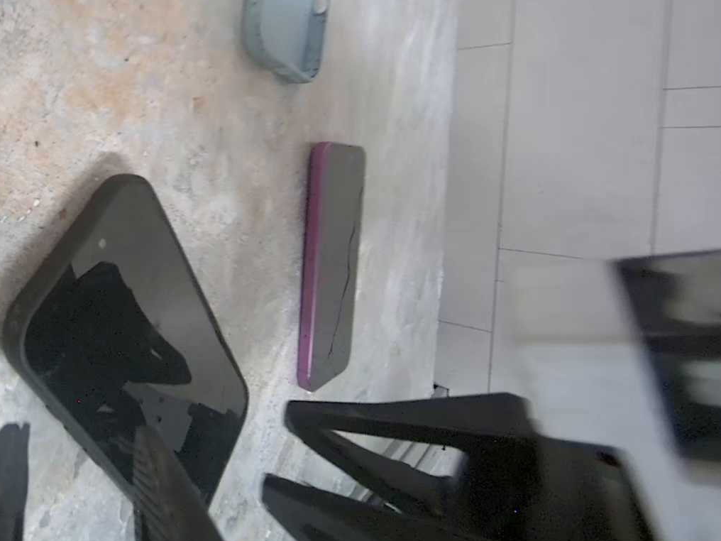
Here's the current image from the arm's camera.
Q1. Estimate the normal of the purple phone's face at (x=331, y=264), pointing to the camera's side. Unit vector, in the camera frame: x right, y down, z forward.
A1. x=0.94, y=0.16, z=-0.31

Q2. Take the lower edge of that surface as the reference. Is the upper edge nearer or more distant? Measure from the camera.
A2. nearer

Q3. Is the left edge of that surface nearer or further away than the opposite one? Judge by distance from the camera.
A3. nearer

